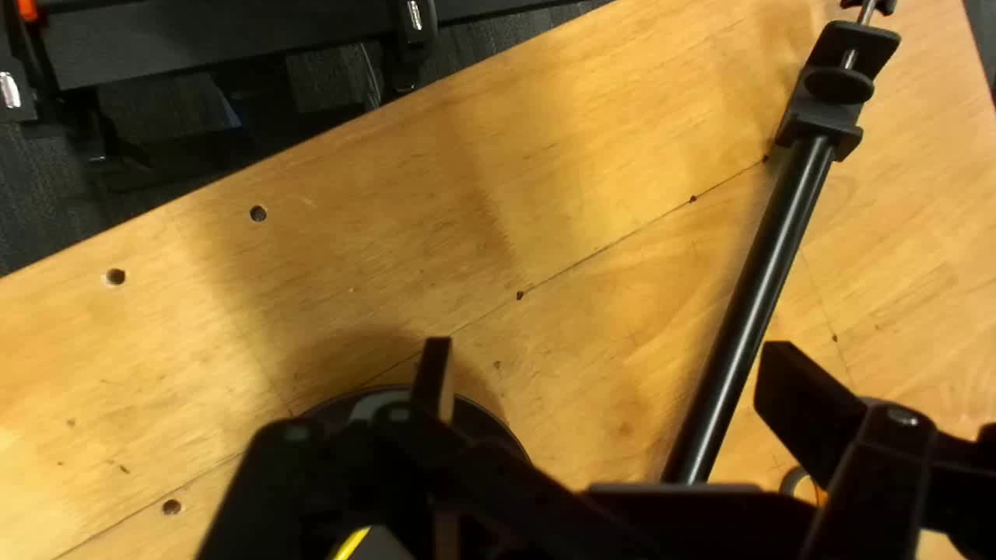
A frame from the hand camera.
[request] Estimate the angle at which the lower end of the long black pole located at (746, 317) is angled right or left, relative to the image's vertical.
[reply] 21 degrees left
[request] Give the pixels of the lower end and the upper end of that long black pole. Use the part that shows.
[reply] (679, 489) and (818, 134)
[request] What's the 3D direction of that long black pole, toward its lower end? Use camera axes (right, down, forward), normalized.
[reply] [-0.37, 0.93, -0.02]
